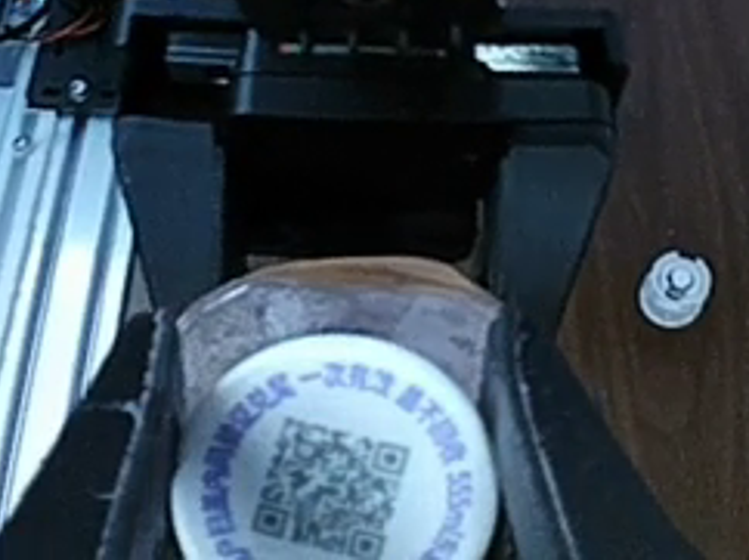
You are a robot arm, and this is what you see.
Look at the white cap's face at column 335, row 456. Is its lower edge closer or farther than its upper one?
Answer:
farther
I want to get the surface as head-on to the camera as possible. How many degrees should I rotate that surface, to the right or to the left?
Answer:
turn it 3° right
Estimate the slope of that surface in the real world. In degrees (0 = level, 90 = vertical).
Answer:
29°
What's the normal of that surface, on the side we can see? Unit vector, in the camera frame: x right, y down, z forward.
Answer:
[-0.02, 0.07, -1.00]
